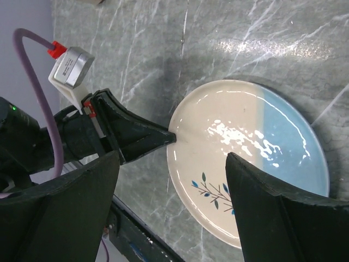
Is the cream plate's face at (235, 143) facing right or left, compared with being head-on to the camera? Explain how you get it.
Normal (right, down, forward): [-0.68, 0.17, -0.71]
Result: Left.
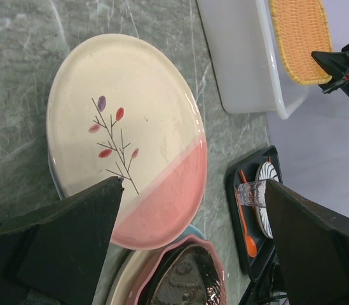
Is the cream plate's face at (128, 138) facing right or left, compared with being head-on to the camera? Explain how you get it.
Normal (right, down, forward): [0.79, -0.13, -0.60]
Result: Right.
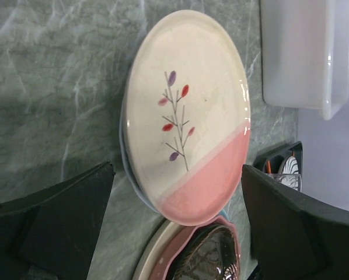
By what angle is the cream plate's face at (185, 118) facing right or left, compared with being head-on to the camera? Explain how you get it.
Normal (right, down, forward): [0.75, 0.04, -0.66]
Result: Right by 52°.
